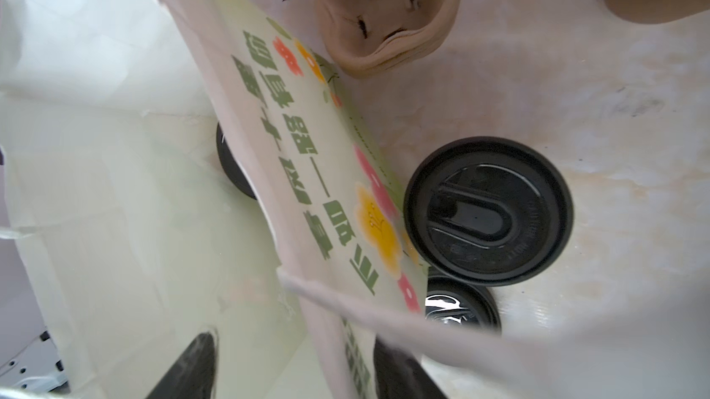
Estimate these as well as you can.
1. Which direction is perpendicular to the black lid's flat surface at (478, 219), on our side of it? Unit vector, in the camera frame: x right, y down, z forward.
[-0.23, 0.19, -0.95]
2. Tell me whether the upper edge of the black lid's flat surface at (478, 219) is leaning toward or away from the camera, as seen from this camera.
toward
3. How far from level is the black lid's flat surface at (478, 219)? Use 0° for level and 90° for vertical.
3°
